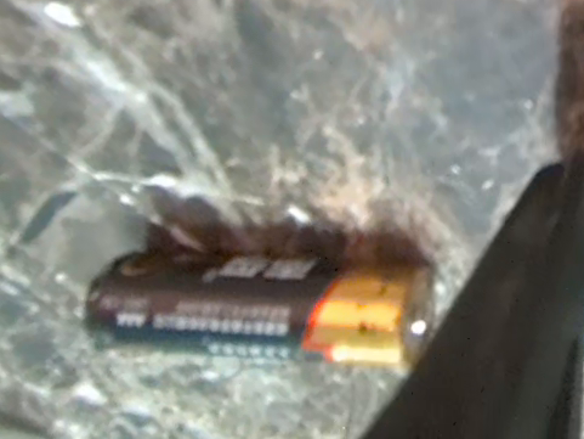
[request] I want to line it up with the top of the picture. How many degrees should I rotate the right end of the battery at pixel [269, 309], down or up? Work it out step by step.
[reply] Ends: right [431, 322]; left [87, 293]
Result: Turn it 5° up.
